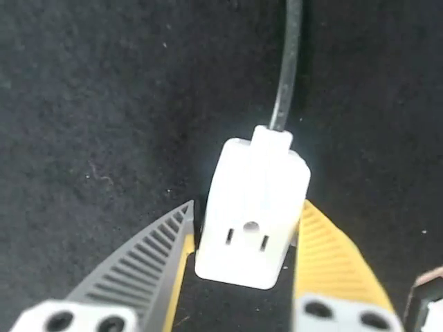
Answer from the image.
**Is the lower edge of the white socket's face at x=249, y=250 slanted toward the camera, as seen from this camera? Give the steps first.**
Normal (right, down, forward): x=-0.03, y=0.28, z=-0.96
Result: no

